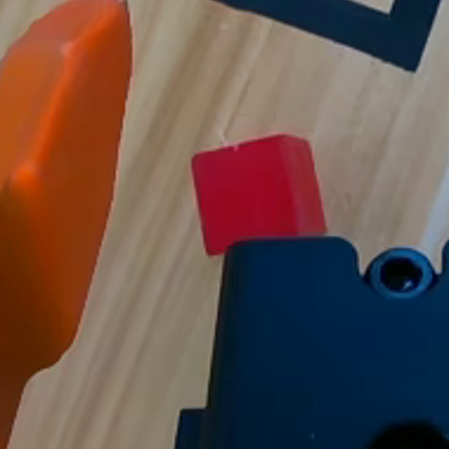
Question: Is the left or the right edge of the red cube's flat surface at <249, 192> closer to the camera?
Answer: the right edge

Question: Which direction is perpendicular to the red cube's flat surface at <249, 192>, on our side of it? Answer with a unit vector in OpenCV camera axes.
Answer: [-0.36, 0.03, -0.93]

